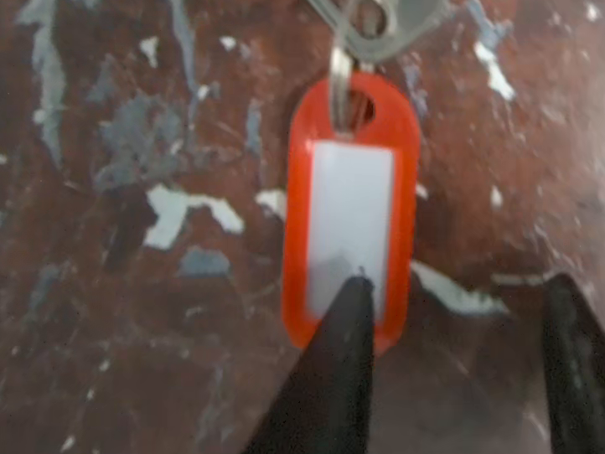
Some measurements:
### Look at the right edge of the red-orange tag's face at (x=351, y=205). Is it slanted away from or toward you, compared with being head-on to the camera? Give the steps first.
Normal (right, down, forward): x=-0.23, y=0.43, z=-0.87
Result: toward

